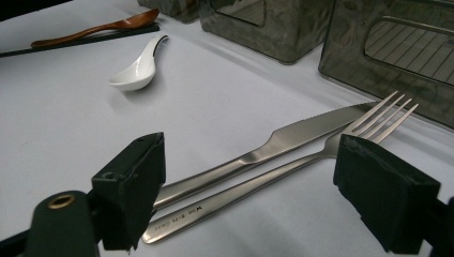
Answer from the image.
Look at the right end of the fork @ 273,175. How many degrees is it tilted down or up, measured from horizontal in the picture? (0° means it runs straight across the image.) Up by 26°
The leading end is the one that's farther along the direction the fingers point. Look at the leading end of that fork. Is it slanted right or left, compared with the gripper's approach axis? Right
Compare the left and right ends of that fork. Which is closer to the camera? Left
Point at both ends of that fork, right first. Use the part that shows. 417,104 and 142,239
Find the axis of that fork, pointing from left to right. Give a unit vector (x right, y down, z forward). [0.90, -0.38, 0.20]
